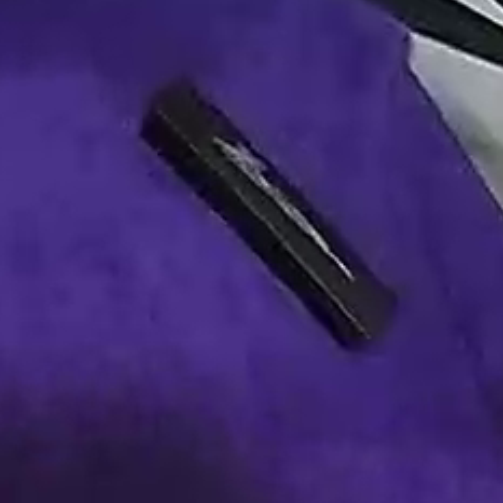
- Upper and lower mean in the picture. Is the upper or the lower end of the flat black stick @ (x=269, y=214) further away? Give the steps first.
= Ends: upper (x=152, y=97); lower (x=379, y=336)
Axis, lower to upper (right, down, forward): [-0.70, -0.70, 0.14]
Result: The upper end
